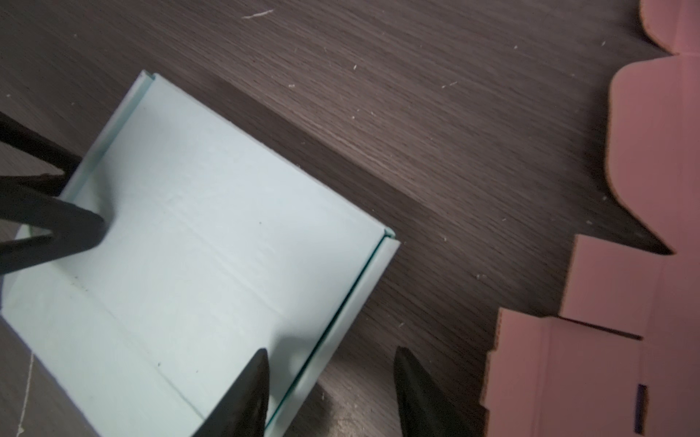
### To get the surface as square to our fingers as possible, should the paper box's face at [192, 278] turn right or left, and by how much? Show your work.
Normal (right, down, forward): (-0.09, -0.16, -0.98)
Fingers: (-0.07, -0.44, 0.89)
Result: Turn it 11° right

